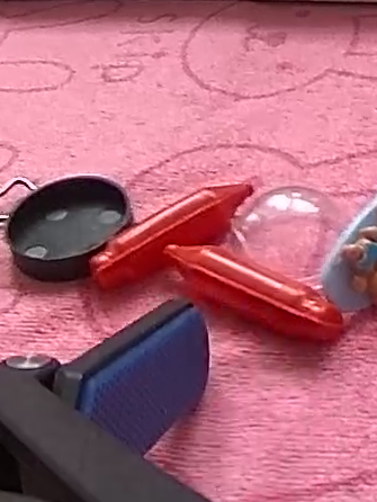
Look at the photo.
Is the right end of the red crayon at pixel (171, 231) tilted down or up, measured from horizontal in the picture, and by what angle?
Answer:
29° up
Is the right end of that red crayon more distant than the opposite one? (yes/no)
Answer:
Yes
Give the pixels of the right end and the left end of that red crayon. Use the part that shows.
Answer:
(253, 186) and (90, 276)
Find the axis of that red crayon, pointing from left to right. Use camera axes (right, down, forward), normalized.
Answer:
x=0.81, y=-0.46, z=0.36
